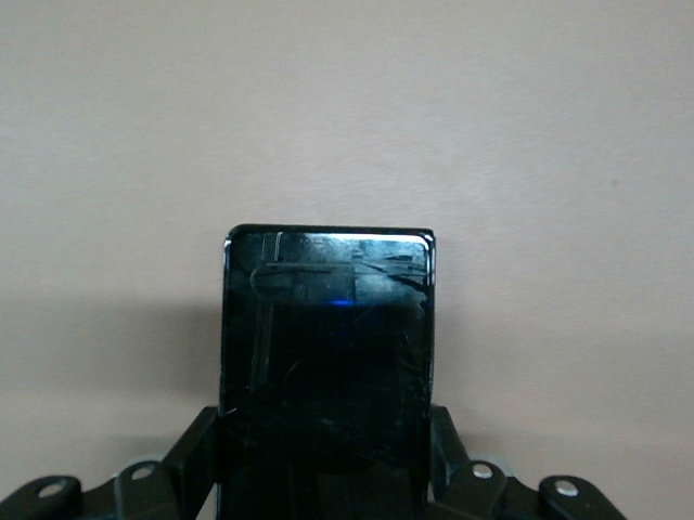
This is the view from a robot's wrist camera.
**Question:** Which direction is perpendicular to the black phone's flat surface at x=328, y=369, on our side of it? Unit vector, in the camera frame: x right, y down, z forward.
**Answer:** (0.01, -0.03, -1.00)

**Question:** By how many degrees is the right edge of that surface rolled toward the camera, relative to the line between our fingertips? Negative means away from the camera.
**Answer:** -1

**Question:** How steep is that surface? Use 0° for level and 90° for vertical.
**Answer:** 2°

